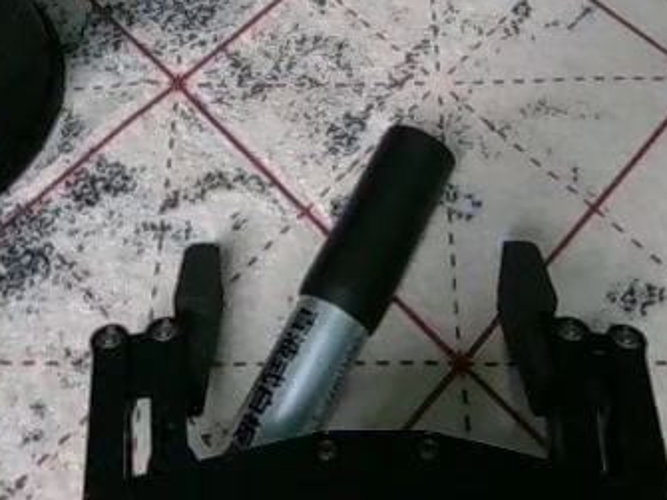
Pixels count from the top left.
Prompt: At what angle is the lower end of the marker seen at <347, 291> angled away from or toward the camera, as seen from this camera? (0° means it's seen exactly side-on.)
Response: 11 degrees toward

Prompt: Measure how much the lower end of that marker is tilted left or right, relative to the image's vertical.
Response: 28 degrees left

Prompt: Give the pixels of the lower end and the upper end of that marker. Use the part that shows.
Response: <253, 465> and <430, 135>

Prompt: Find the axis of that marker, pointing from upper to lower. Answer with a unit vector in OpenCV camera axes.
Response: x=-0.49, y=0.84, z=-0.22

